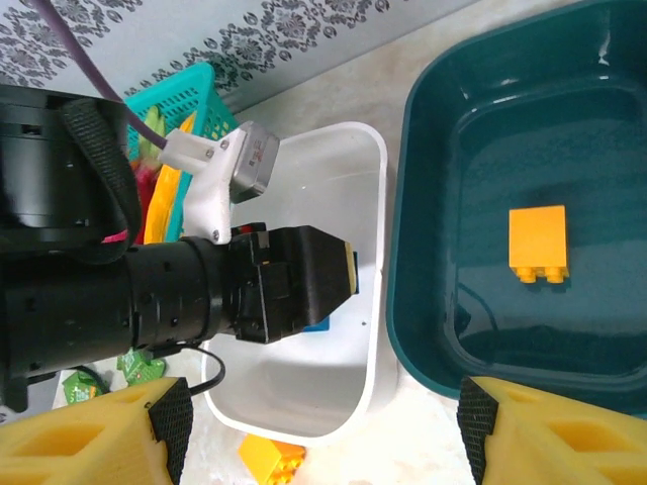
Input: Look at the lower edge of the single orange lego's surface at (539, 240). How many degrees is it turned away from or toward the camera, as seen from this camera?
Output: Toward the camera by 17 degrees.
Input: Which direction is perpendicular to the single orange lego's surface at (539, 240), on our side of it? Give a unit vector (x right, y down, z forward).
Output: [-0.56, -0.29, -0.78]
